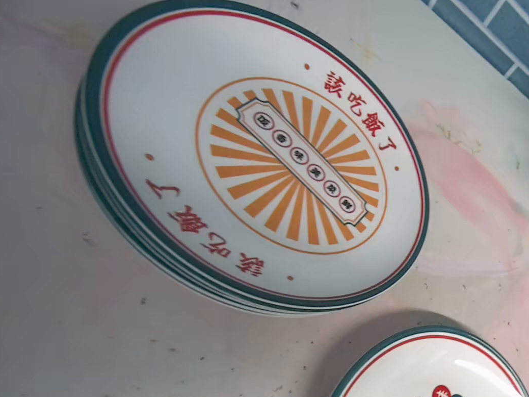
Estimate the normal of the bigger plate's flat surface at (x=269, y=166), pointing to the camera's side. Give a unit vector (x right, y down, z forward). (0.19, -0.48, -0.86)
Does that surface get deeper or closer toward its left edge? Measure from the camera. closer
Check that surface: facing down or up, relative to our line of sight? up
